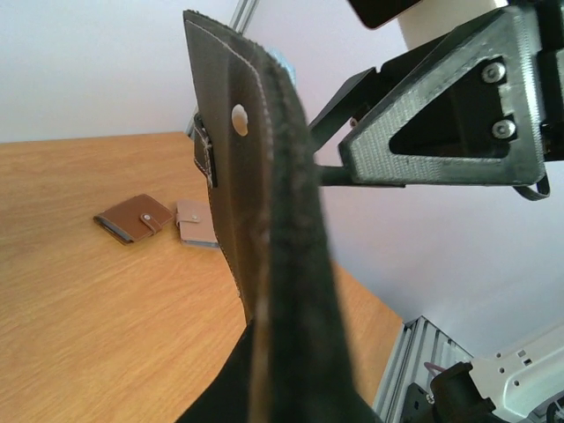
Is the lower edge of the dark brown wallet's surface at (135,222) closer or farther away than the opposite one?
Closer
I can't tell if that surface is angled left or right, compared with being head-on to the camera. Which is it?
Right
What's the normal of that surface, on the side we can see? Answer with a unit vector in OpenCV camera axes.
[0.46, -0.74, -0.49]
